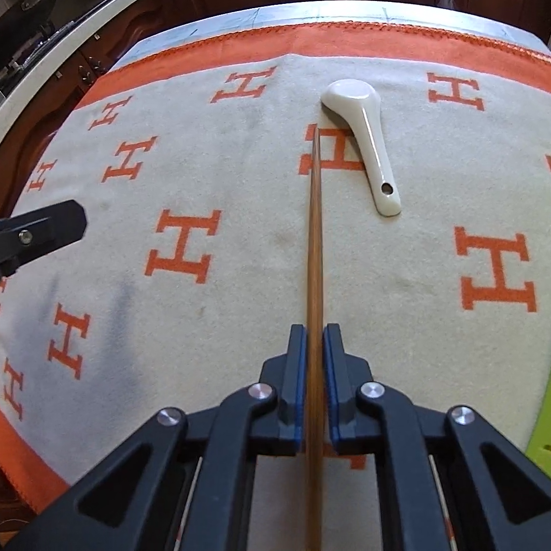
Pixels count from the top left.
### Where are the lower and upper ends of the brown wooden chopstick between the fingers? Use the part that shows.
(314, 550) and (315, 125)

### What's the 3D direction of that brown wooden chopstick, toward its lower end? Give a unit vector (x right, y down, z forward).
x=-0.05, y=0.94, z=-0.33

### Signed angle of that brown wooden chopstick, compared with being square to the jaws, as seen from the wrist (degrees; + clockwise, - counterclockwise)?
0

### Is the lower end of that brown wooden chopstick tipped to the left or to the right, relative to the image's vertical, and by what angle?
0 degrees

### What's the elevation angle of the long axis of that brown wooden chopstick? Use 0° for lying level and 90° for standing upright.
0 degrees

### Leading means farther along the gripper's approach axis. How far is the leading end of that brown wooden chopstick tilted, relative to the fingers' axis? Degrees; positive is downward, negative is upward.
-52

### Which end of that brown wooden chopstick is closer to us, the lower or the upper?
the lower end

